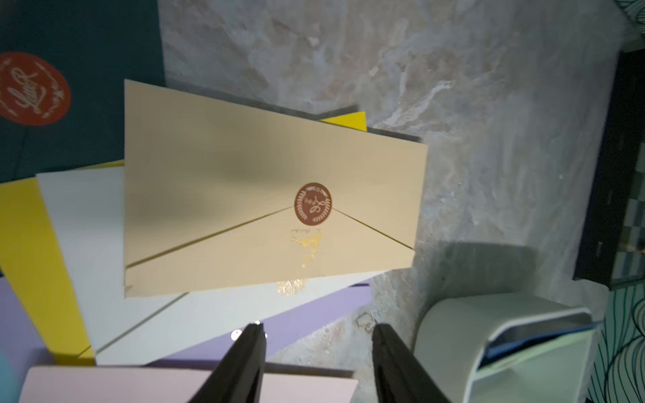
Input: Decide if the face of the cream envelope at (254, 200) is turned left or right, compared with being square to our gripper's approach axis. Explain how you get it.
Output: Normal (right, down, forward): x=0.41, y=0.12, z=-0.90
Fingers: x=-0.02, y=-0.44, z=0.90
Result: Right
